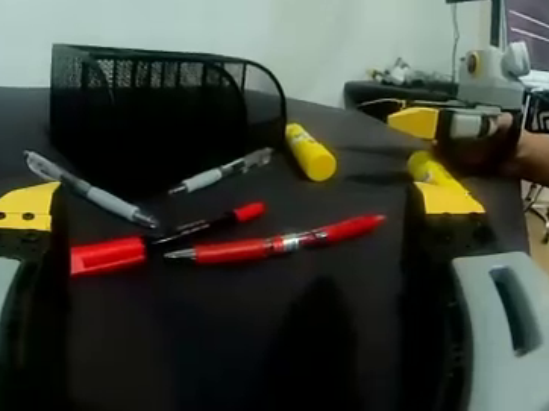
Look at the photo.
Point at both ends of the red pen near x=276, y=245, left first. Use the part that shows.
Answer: x=164, y=256 and x=384, y=218
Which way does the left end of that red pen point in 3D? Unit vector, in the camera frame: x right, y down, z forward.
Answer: x=-0.89, y=0.10, z=-0.45
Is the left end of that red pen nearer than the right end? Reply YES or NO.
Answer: YES
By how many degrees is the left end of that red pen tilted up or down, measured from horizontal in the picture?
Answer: 10° down
